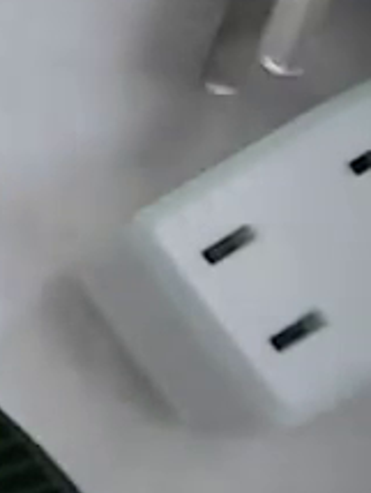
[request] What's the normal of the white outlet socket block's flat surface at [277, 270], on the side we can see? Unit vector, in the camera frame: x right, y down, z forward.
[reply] x=0.38, y=-0.28, z=-0.88
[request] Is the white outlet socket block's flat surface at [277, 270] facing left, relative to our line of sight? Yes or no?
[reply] no
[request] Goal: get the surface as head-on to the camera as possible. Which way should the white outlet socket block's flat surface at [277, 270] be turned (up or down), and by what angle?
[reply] turn it 17° down
